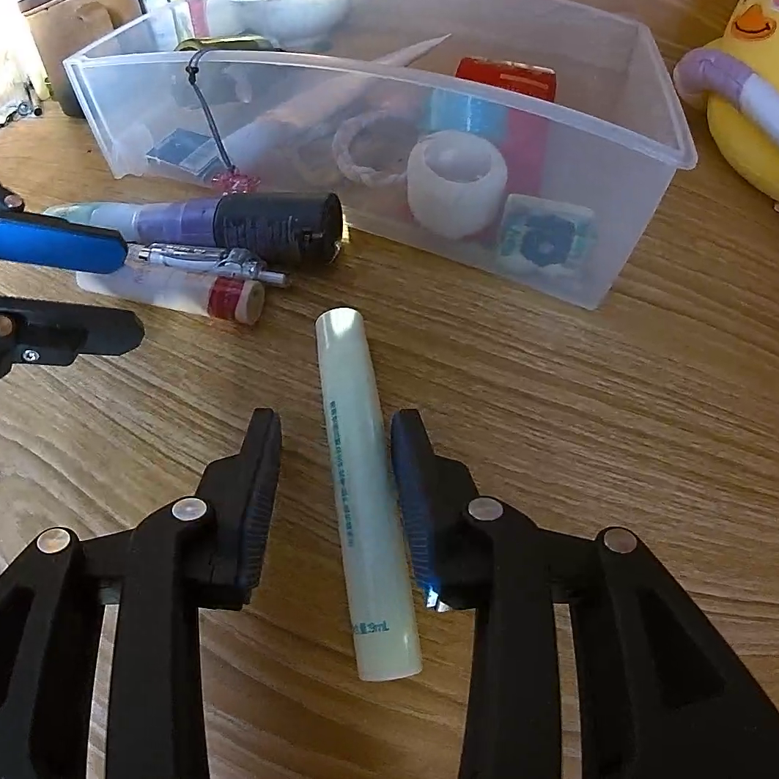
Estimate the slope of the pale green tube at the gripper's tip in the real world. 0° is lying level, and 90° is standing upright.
2°.
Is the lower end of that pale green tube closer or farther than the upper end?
Closer.
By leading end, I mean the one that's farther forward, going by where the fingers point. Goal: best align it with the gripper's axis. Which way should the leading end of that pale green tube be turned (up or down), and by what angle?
Turn it down by 39°.
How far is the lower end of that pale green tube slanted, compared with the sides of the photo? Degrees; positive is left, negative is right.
-9
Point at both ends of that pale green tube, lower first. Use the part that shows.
x=393, y=679 and x=336, y=309
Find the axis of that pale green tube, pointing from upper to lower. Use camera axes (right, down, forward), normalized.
[0.18, 0.89, -0.42]
